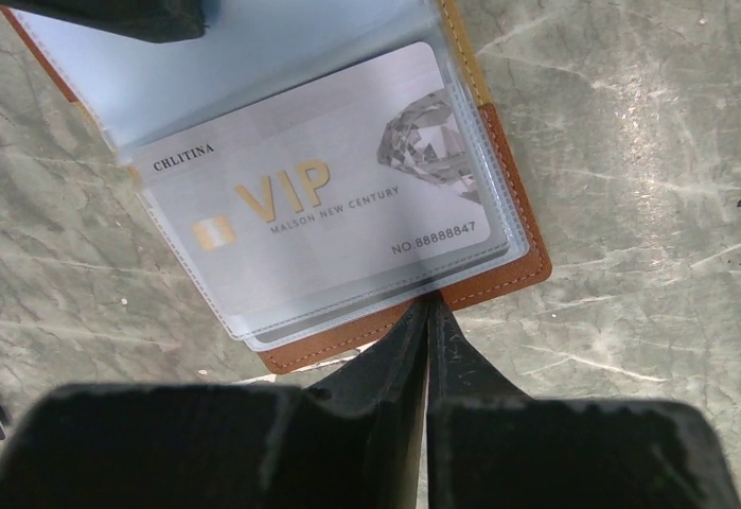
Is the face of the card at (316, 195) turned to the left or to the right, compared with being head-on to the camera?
left
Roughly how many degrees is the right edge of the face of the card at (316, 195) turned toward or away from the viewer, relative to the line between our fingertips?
0 degrees
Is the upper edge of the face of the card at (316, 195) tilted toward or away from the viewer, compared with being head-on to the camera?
toward
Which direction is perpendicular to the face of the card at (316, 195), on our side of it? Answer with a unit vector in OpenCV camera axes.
(-0.16, 0.40, -0.90)
